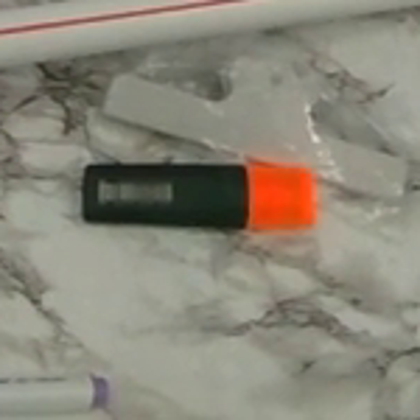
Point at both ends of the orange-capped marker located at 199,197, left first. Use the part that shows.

82,195 and 318,198

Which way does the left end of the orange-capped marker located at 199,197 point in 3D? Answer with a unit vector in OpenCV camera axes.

x=-0.97, y=0.00, z=-0.26

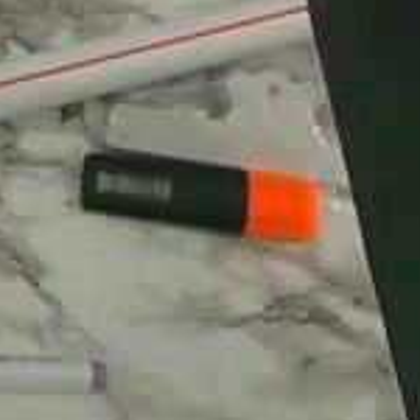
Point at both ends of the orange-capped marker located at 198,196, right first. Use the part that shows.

318,215 and 81,177

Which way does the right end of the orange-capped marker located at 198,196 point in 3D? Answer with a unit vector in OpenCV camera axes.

x=0.96, y=0.12, z=0.24

